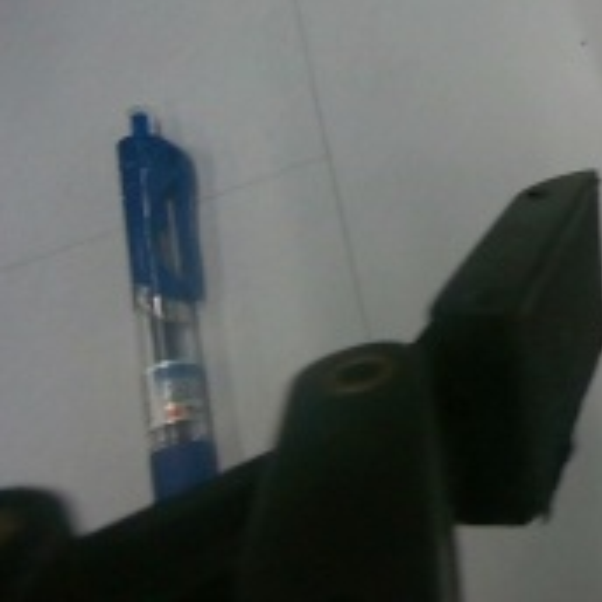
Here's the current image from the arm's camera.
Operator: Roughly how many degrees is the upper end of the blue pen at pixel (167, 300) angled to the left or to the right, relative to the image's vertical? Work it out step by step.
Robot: Ends: upper (152, 113); lower (182, 493)
Result: left by 5°
